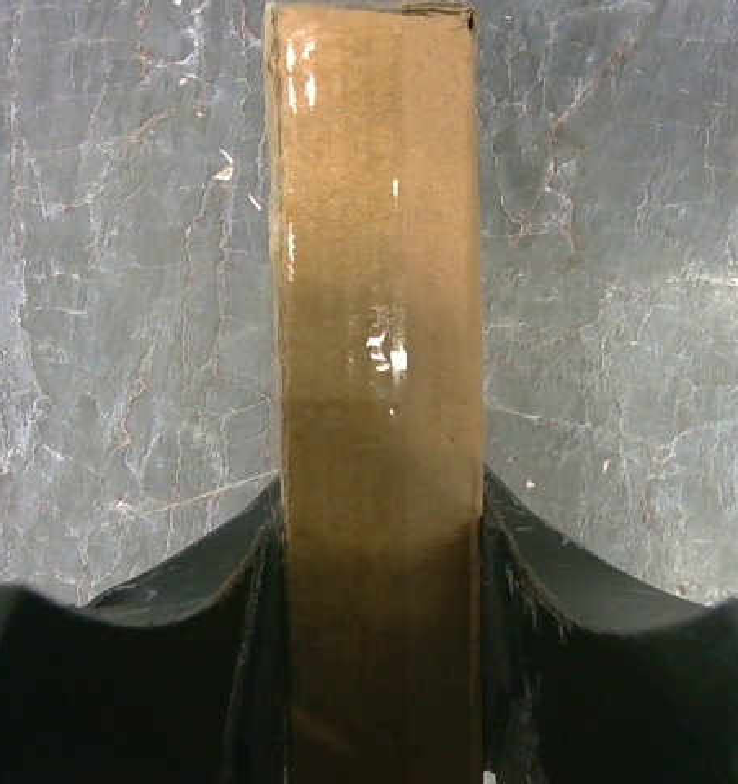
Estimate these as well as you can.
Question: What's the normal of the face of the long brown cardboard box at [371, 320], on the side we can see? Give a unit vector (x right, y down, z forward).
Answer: (0.03, 0.07, -1.00)

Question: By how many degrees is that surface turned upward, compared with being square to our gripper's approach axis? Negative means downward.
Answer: 45

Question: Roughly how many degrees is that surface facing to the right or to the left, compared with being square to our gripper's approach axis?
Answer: 6° right

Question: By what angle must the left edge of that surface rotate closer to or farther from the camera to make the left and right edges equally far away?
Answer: Turn it 2° farther from the camera

